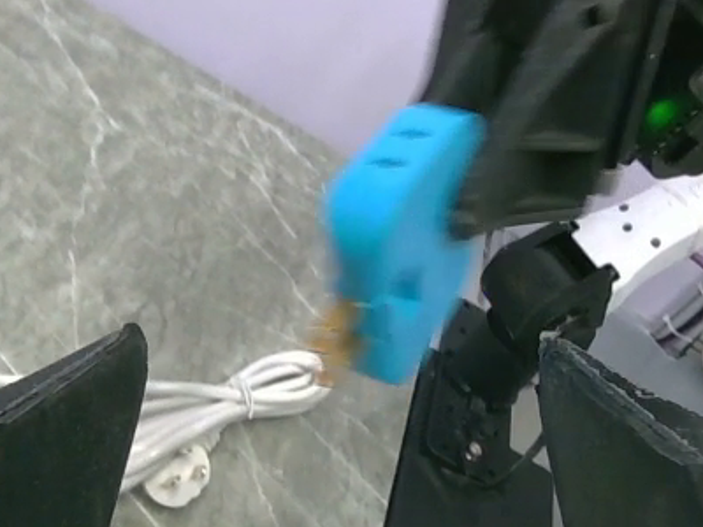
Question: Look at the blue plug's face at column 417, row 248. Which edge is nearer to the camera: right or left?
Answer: Left.

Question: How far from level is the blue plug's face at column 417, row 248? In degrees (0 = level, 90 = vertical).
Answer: 62 degrees.

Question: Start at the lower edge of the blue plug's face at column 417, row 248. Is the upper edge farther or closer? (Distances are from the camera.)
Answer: Closer.

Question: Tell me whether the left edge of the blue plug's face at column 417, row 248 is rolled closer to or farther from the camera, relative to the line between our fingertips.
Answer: Closer.

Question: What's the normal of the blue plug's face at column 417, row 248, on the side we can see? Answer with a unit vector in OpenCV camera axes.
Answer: [0.85, 0.25, -0.46]

